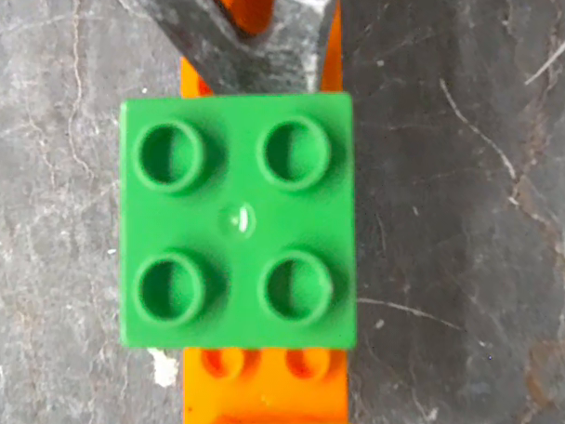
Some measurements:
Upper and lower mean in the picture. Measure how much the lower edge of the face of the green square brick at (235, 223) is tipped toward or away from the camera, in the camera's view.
Away by 4°.
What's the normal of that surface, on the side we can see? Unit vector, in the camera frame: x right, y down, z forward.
(0.03, 0.05, -1.00)
